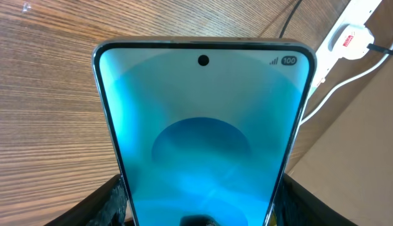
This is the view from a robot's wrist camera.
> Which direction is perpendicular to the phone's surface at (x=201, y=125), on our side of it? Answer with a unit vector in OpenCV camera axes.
x=-0.02, y=0.45, z=-0.89
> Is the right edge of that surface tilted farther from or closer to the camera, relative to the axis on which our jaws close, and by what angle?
0°
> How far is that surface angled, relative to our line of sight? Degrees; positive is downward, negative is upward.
30
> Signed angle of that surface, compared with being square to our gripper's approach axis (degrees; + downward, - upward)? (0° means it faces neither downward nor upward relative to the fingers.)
1
